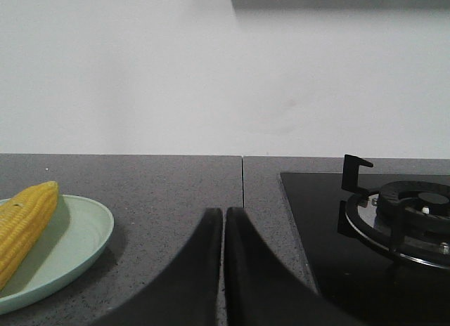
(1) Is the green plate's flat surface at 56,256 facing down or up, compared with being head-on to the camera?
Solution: up
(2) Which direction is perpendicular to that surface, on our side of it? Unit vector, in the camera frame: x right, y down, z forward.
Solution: (-0.04, -0.93, -0.36)
